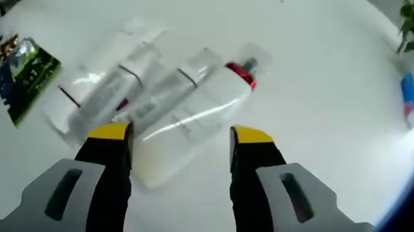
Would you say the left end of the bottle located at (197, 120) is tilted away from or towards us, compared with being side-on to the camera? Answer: towards us
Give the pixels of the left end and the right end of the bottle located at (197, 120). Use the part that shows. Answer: (133, 173) and (255, 59)
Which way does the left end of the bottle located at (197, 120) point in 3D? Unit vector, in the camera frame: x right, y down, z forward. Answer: [-0.66, 0.67, -0.33]
